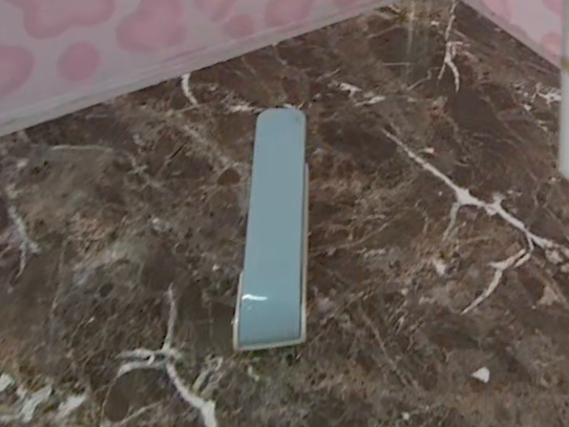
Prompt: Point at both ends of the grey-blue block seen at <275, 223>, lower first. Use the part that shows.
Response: <269, 348> and <282, 108>

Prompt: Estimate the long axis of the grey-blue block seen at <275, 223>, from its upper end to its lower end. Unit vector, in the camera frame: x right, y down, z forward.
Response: x=0.00, y=0.83, z=-0.56

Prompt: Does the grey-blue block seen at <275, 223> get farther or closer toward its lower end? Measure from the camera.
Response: Closer

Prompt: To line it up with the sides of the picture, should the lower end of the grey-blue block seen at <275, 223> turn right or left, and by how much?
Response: Turn it 3° right

